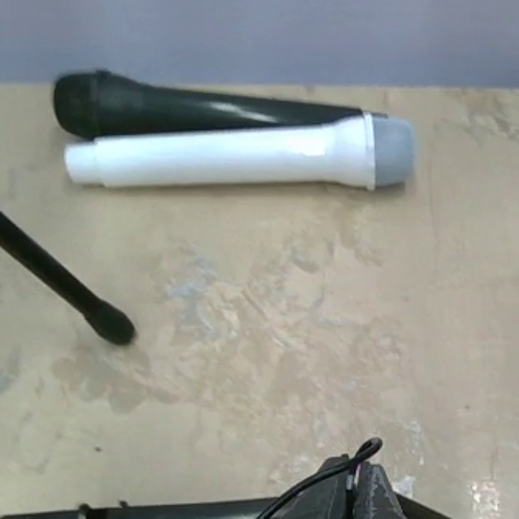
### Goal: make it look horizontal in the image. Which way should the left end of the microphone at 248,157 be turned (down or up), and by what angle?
turn it up by 3 degrees

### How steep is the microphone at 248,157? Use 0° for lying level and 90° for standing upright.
4 degrees

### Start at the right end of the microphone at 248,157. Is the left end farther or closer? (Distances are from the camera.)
farther

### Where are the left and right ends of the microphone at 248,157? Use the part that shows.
66,166 and 414,150

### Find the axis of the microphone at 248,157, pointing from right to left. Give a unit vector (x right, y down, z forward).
(-0.98, 0.07, 0.17)

